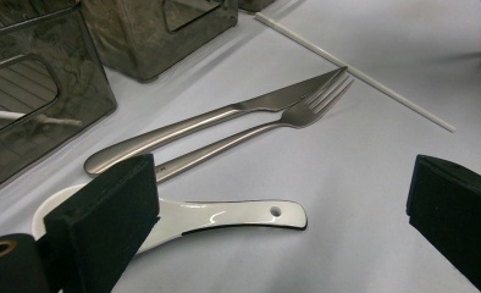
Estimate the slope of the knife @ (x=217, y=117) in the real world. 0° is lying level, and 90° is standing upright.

0°

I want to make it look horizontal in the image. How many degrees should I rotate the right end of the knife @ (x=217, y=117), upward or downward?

turn it 19° downward

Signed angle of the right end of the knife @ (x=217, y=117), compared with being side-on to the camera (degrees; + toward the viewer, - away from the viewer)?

-20

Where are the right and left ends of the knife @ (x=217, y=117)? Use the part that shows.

(x=339, y=77) and (x=82, y=163)

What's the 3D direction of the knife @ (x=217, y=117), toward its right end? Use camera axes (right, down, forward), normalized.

(0.88, -0.35, 0.32)

